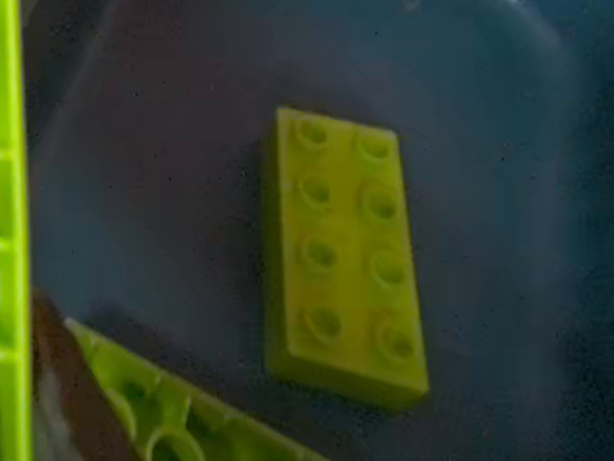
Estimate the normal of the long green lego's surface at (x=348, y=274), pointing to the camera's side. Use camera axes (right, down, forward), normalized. (0.31, -0.36, -0.88)
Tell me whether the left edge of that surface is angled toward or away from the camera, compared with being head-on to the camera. toward
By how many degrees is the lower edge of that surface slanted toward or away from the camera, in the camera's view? 21 deg toward
